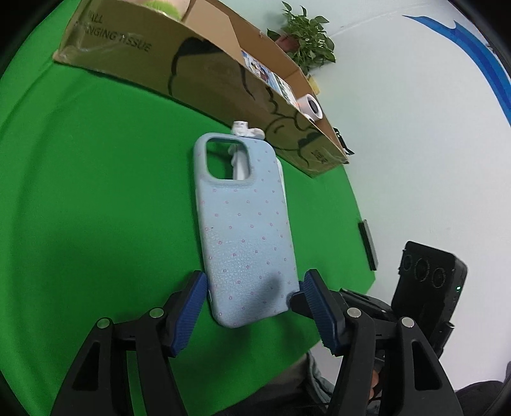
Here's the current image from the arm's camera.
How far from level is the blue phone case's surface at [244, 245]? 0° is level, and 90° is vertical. 16 degrees
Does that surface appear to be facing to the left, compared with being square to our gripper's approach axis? no
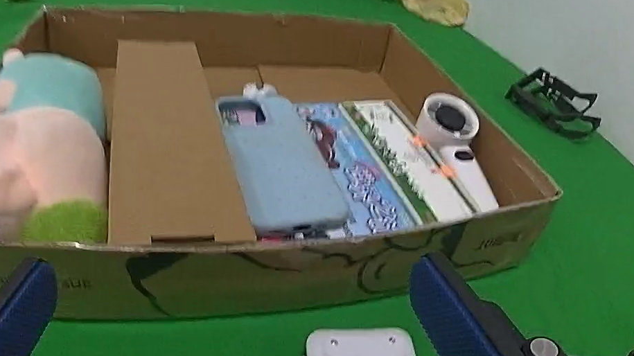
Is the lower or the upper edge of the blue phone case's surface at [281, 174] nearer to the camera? the lower edge
